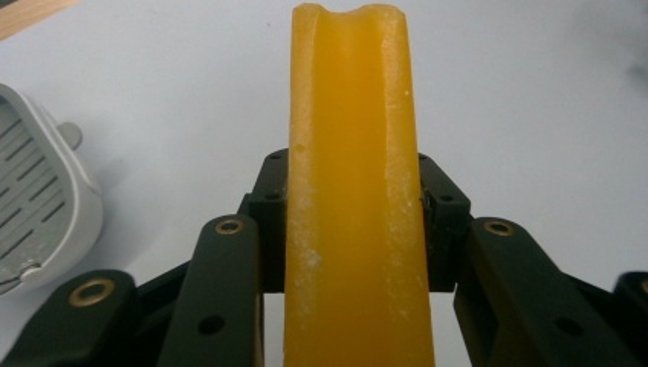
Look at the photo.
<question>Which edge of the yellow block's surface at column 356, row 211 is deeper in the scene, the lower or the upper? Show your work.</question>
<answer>Normal (right, down, forward): (0.02, -0.30, -0.95)
Result: the upper edge</answer>
